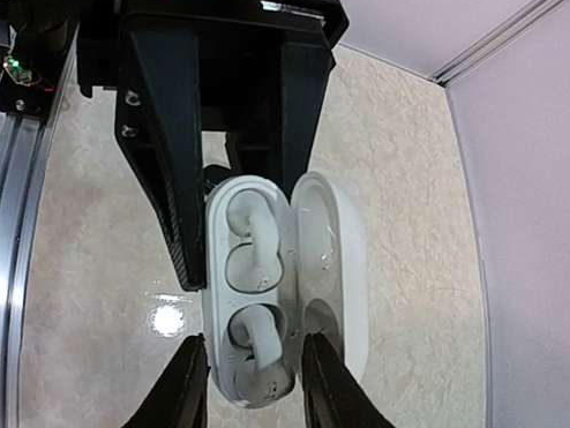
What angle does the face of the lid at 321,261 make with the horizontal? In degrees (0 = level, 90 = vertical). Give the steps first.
Normal (right, down, forward): x=-0.83, y=-0.01, z=-0.55
Up: x=0.49, y=-0.25, z=-0.84
Result: 87 degrees.

